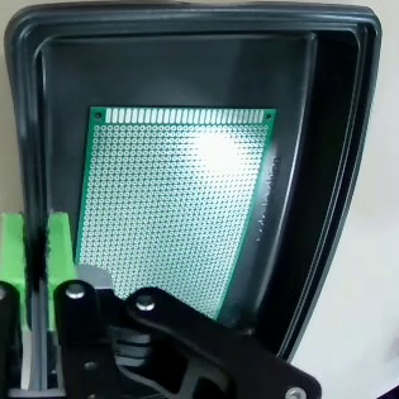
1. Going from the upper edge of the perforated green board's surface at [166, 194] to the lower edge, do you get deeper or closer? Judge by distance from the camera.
Deeper
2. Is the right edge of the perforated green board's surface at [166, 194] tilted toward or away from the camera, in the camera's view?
Away
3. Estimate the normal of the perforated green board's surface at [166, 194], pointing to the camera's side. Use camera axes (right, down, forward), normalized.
x=0.44, y=0.48, z=-0.76
